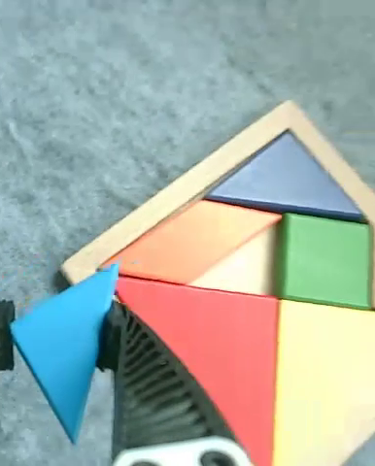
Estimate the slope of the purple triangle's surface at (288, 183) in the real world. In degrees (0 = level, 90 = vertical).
3°.
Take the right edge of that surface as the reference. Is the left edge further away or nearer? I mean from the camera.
Nearer.
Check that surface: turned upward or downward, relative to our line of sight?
Up.
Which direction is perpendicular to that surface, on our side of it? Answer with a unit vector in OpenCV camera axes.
x=0.31, y=-0.27, z=-0.91
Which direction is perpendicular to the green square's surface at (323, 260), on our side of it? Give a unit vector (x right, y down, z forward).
x=0.31, y=-0.24, z=-0.92
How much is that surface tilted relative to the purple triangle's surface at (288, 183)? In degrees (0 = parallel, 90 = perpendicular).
2°.
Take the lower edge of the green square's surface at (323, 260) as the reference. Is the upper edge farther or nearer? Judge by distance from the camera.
Farther.
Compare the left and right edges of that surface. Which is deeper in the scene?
Right.
